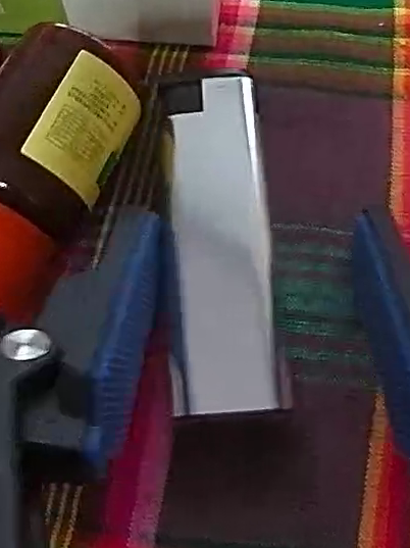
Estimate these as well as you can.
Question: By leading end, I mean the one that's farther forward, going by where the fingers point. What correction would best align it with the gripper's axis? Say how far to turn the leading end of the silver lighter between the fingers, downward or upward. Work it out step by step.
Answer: Ends: upper (x=211, y=74); lower (x=231, y=416)
Axis, lower to upper (right, down, forward): x=-0.04, y=-0.96, z=0.28
Fingers: x=0.06, y=-0.56, z=0.83
Result: Turn it 40 deg down.

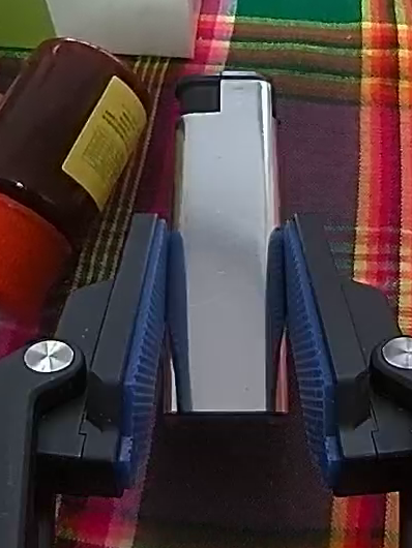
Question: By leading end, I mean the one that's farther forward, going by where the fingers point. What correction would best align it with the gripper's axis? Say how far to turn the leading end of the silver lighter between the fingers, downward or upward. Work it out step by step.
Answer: Ends: upper (x=230, y=72); lower (x=216, y=416)
Axis, lower to upper (right, down, forward): x=0.05, y=-0.95, z=0.30
Fingers: x=0.02, y=-0.54, z=0.84
Result: Turn it 39 deg down.

